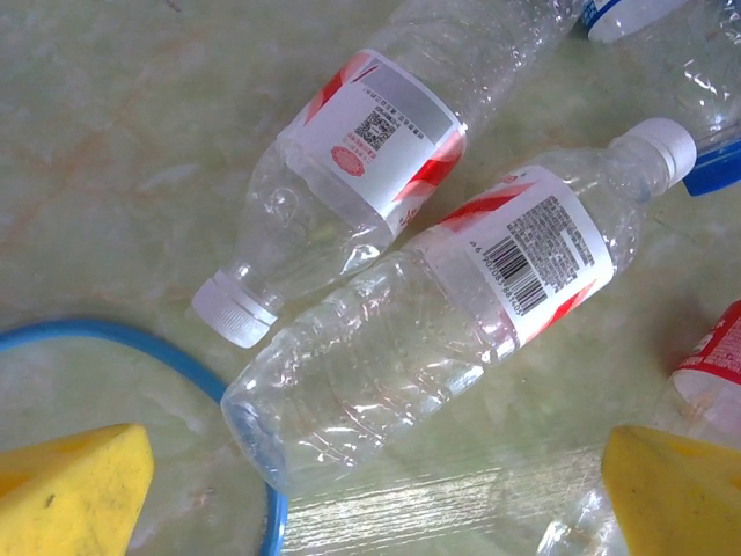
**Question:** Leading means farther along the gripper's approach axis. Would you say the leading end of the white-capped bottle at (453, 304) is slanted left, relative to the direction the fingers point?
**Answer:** no

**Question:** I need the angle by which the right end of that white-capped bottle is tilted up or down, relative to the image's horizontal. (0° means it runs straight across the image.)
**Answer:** up by 38 degrees

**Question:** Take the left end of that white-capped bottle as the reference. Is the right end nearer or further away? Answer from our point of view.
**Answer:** further away

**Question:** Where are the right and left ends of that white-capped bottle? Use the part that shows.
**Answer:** (682, 127) and (250, 460)

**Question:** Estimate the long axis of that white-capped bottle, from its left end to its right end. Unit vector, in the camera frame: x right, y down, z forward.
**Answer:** [0.80, -0.60, 0.08]

